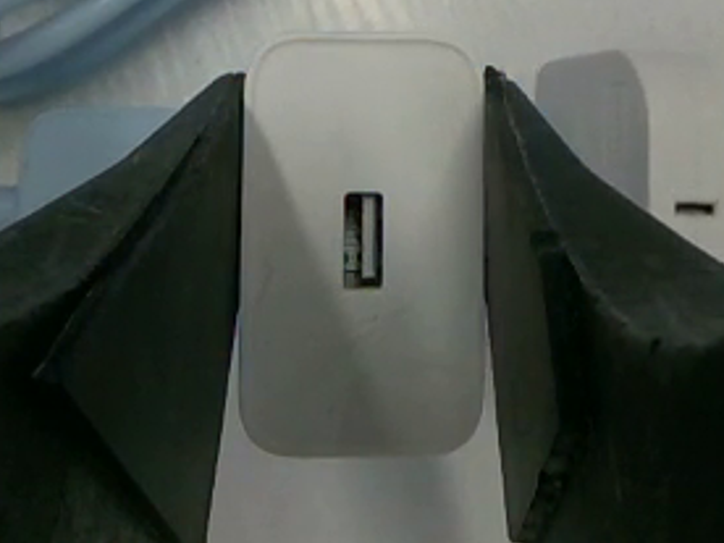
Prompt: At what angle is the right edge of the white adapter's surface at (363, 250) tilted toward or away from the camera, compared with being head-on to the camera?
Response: away by 2 degrees

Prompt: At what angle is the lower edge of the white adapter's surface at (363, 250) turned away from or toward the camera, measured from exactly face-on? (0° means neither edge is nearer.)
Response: away by 6 degrees

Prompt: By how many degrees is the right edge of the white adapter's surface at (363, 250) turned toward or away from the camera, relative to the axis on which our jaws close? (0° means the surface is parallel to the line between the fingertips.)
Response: away by 5 degrees

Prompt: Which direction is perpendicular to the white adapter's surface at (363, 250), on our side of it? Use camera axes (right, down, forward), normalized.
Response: x=0.04, y=0.13, z=-0.99

